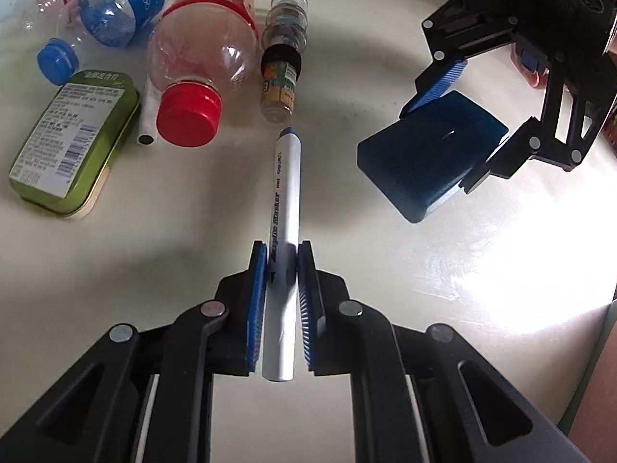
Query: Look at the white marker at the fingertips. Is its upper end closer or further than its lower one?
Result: further
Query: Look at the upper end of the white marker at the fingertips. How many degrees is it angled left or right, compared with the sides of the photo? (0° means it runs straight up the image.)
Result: 3° right
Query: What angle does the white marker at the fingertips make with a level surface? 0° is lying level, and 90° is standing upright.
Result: 1°
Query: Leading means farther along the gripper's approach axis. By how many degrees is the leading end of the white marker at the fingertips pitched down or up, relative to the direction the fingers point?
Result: 45° up
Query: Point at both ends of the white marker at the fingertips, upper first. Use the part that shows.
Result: (290, 127) and (277, 381)
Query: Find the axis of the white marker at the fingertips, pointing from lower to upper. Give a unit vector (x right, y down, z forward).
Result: x=0.01, y=-0.93, z=0.35
